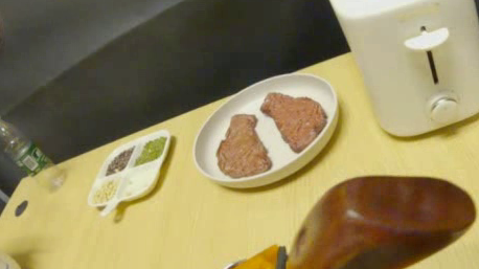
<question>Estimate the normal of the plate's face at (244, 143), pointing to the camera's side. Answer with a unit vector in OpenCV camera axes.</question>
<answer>(-0.49, -0.67, -0.56)</answer>
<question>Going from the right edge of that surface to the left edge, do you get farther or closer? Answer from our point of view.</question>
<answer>farther</answer>
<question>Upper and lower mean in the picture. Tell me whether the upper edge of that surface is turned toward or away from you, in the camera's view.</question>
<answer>away</answer>
